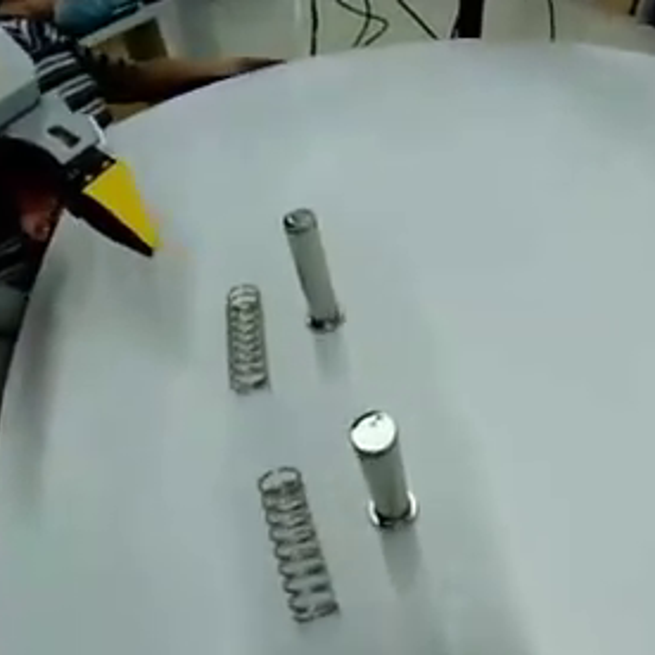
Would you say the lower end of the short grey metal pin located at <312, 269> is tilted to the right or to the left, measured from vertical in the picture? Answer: Right
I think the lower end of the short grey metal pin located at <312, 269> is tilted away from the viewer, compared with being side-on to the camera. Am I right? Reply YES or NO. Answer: YES
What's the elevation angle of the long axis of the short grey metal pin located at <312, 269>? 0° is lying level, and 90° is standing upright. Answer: 88 degrees
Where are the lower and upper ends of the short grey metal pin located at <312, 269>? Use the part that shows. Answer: <329, 329> and <296, 209>
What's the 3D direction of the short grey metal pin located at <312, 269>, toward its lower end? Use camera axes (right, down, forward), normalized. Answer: [0.19, 0.63, 0.75]
